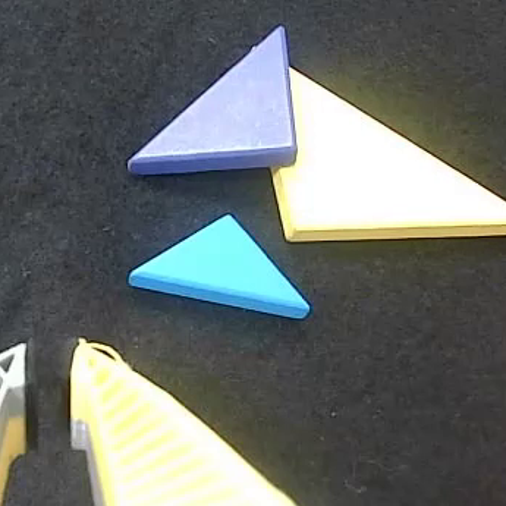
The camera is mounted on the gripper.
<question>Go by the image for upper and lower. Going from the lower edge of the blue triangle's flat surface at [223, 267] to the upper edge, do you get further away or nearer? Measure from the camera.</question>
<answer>further away</answer>
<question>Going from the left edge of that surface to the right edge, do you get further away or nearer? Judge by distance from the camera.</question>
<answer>further away</answer>
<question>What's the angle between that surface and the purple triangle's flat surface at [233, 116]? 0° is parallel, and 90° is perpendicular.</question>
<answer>10 degrees</answer>
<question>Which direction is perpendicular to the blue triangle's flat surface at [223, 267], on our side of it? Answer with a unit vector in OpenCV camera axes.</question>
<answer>[0.23, -0.40, -0.89]</answer>
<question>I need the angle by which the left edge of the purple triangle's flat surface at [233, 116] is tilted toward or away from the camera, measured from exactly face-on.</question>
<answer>toward by 1 degree</answer>
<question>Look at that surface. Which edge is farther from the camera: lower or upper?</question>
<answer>upper</answer>
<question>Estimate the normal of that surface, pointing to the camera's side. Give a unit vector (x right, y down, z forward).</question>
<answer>[0.05, -0.39, -0.92]</answer>
